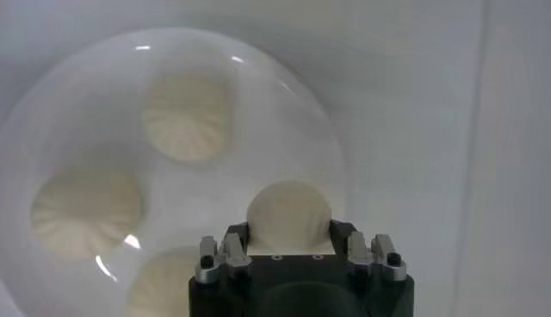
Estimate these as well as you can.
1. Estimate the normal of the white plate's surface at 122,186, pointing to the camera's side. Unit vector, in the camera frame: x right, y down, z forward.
x=0.28, y=0.07, z=-0.96
